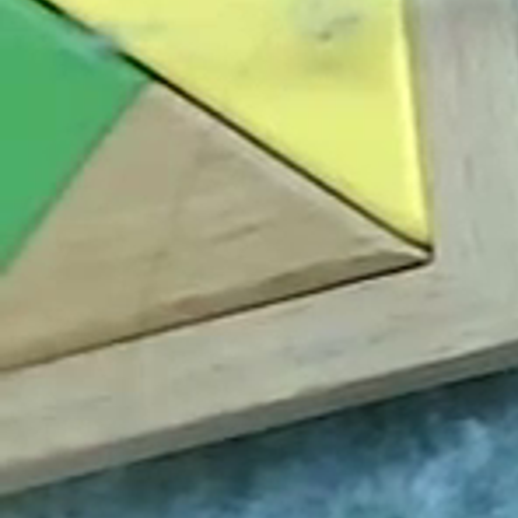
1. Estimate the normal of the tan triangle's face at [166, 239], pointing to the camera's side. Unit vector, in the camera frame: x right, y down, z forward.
[-0.53, -0.18, -0.83]
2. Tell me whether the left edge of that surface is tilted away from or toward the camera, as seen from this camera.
away from the camera
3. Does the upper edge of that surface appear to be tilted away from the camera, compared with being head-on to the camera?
yes
